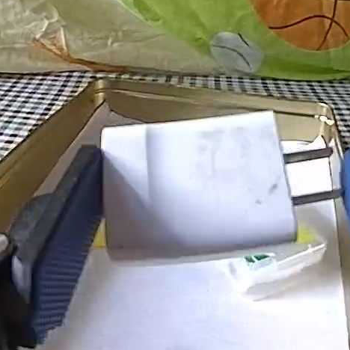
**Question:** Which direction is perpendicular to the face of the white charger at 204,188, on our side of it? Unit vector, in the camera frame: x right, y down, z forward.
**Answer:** (-0.09, -0.25, -0.96)

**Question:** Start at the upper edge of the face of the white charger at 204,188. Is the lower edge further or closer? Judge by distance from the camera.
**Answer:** closer

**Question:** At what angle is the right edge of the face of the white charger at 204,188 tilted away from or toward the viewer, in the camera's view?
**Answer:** 2 degrees toward

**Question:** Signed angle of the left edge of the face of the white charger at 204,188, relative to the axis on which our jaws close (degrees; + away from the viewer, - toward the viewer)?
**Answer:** 1

